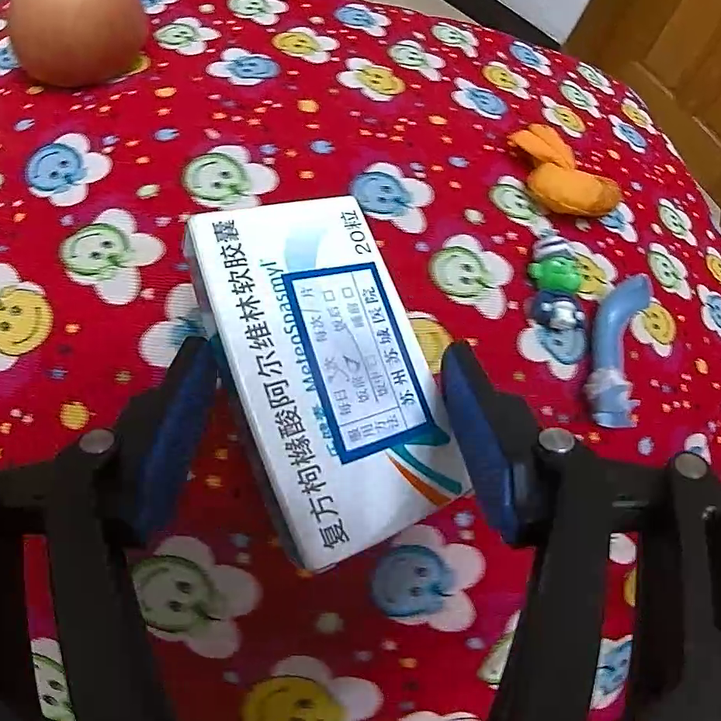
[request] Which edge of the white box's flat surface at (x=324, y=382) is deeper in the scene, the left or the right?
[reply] the right edge
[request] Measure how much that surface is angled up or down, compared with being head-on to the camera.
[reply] up by 13°
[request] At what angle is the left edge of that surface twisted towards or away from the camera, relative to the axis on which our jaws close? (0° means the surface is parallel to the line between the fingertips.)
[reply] towards the camera by 21°
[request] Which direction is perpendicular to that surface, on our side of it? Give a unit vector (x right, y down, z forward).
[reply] x=0.41, y=-0.26, z=-0.87
